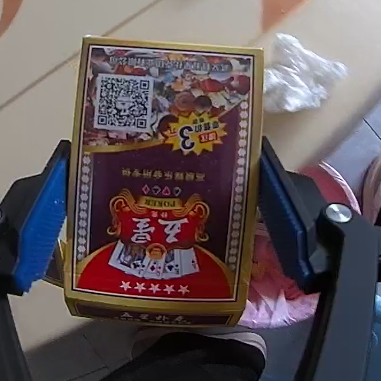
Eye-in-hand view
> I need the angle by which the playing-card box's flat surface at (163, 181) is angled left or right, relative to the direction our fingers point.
1° left
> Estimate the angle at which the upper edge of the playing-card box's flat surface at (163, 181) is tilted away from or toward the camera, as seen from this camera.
7° toward the camera
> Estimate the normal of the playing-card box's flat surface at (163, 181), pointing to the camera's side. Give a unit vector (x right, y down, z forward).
(0.07, 0.14, -0.99)
